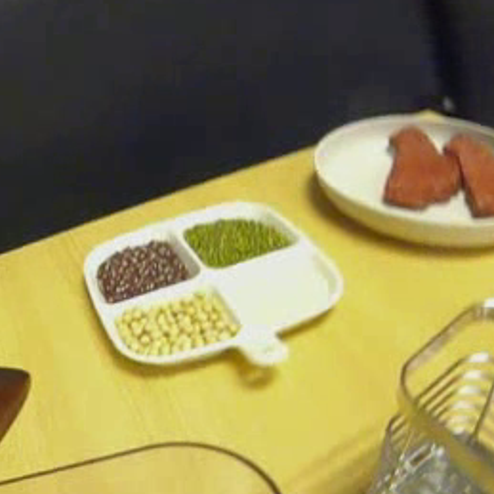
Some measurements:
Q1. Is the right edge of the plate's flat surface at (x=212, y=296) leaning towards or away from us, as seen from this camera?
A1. Towards us

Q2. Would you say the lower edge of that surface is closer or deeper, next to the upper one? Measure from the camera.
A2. Closer

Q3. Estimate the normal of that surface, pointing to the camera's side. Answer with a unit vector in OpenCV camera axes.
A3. x=-0.13, y=-0.82, z=-0.55

